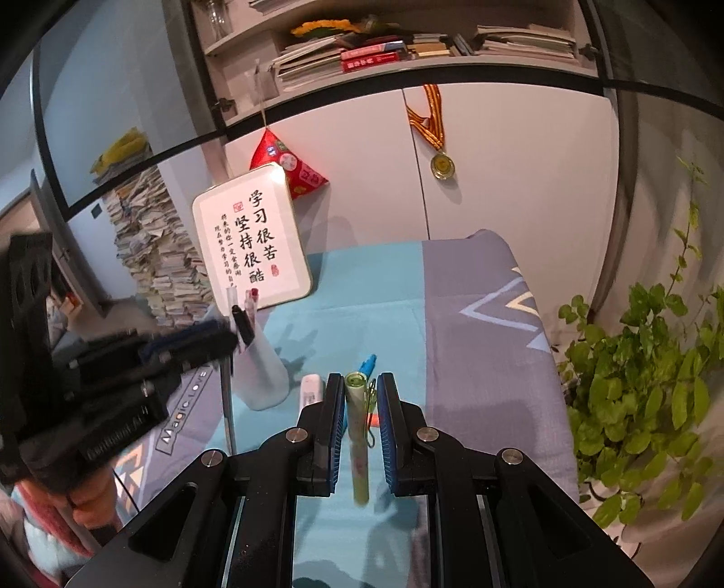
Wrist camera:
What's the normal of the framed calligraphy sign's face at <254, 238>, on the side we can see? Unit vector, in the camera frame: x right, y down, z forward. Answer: [-0.02, 0.19, -0.98]
